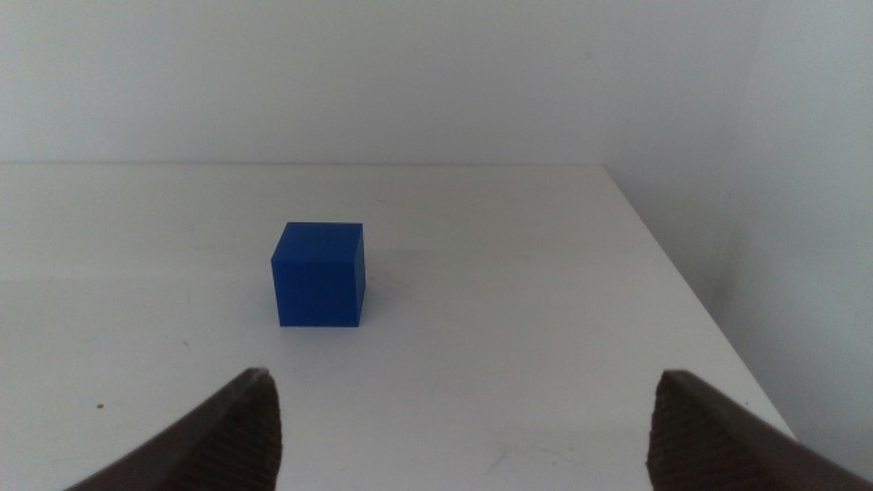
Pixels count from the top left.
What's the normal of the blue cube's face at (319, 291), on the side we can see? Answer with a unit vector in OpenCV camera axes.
[0.02, 0.55, -0.83]
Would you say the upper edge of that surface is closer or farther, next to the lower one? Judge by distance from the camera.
closer
